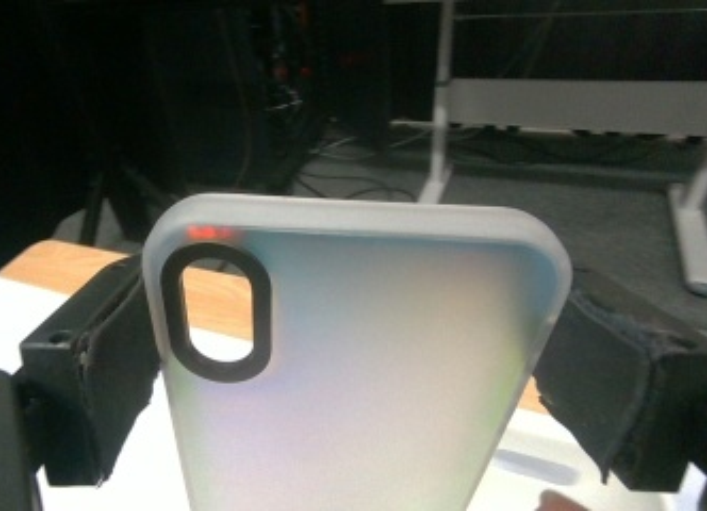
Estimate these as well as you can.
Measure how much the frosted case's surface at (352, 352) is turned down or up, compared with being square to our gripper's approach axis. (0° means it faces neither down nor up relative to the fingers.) down by 10°
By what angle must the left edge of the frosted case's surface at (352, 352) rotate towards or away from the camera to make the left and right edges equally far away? turn it away from the camera by 5°
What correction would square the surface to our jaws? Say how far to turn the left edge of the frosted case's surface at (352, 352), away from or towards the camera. turn it towards the camera by 2°
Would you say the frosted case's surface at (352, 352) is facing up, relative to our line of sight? no
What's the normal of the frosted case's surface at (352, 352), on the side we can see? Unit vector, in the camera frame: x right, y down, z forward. (0.08, 0.47, -0.88)
